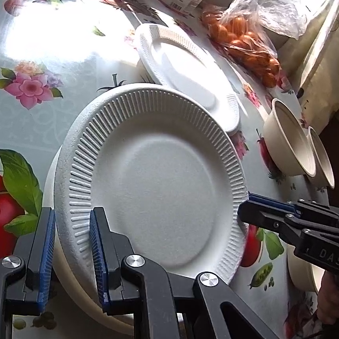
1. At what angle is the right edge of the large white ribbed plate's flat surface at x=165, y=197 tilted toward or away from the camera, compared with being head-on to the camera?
41° away from the camera
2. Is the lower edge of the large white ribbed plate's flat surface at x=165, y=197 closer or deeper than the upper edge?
closer
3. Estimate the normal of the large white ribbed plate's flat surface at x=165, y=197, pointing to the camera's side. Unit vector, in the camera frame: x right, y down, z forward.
[0.65, -0.29, -0.71]
